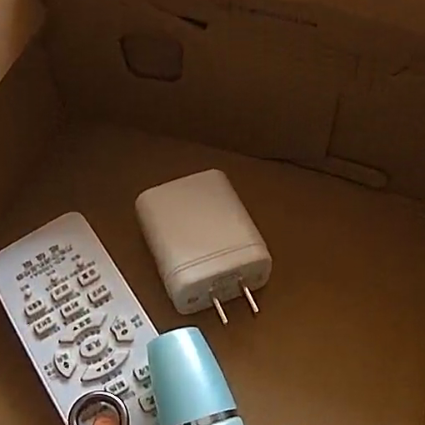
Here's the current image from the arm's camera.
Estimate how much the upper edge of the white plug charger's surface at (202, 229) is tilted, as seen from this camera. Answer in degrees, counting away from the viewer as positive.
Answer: 34
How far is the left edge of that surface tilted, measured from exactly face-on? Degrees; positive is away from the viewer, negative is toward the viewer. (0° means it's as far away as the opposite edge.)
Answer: 2
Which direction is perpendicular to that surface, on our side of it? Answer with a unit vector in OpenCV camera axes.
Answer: (-0.02, -0.59, -0.81)
